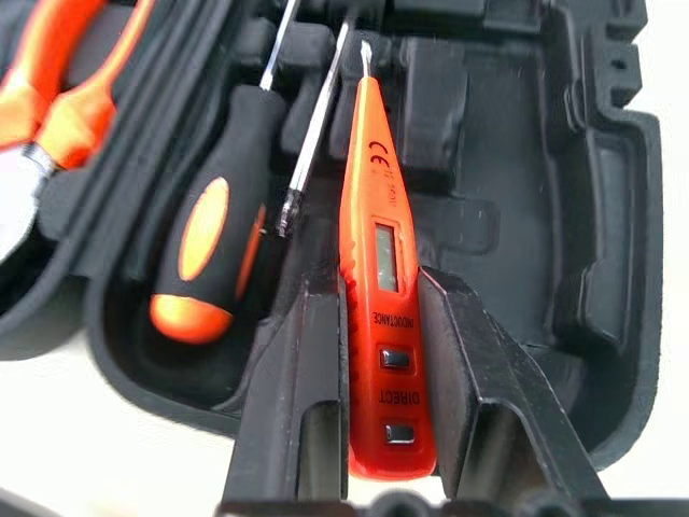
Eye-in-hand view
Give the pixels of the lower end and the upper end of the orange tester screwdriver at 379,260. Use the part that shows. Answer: 394,480 and 363,41
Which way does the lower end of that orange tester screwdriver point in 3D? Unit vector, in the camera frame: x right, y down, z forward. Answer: (0.02, 0.87, -0.50)
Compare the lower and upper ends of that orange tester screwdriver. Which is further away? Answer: Upper.
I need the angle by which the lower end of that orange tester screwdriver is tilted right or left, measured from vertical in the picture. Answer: Right by 4°.
